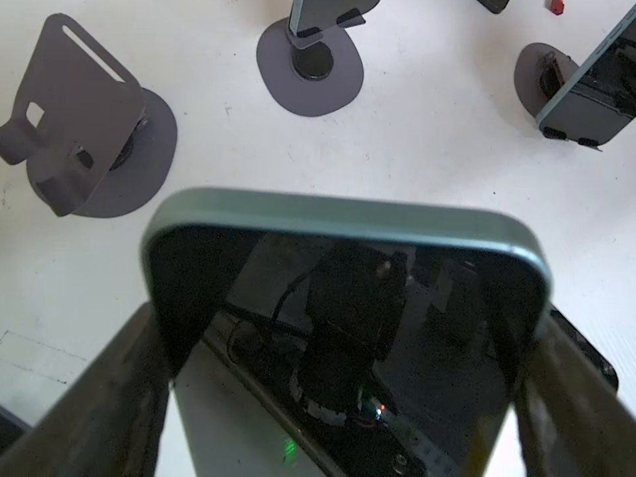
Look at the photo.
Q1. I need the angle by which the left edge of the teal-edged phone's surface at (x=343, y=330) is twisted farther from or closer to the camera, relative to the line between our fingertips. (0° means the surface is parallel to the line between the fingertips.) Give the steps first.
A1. Normal (right, down, forward): (-0.09, 0.68, -0.73)
Line between the fingertips: (1.00, 0.00, -0.04)
Result: Farther by 3 degrees.

